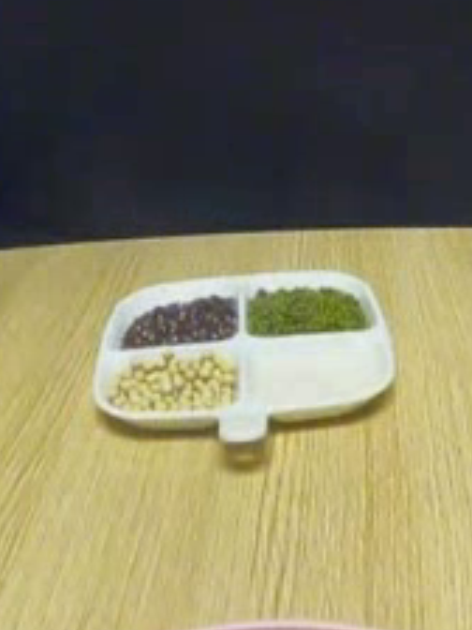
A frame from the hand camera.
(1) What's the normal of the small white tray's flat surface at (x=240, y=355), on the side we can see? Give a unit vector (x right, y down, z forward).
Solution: x=-0.09, y=-0.86, z=-0.49
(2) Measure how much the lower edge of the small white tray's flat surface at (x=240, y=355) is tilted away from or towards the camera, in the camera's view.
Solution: 57 degrees towards.
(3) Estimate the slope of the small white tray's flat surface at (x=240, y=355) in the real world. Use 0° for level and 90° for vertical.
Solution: 2 degrees.
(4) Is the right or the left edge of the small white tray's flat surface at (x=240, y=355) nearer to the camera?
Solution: Right.
